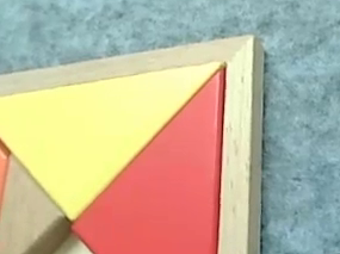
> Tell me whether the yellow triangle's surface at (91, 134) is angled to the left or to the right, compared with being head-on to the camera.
left
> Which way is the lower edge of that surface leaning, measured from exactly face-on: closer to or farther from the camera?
closer
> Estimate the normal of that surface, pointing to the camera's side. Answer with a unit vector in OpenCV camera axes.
[-0.52, -0.37, -0.77]
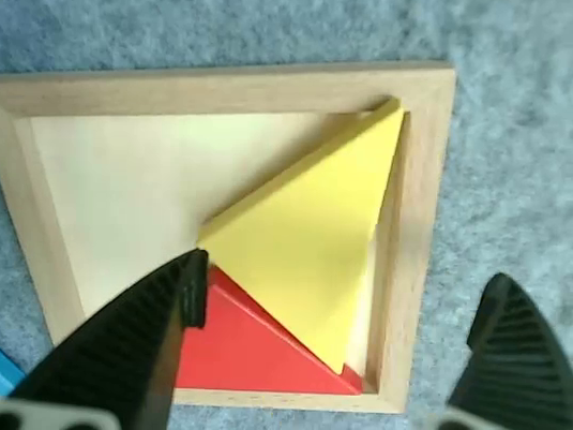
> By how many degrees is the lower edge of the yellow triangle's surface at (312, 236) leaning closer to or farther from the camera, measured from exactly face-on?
farther by 37 deg
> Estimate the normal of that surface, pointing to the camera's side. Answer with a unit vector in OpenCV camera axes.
[0.04, 0.57, -0.82]
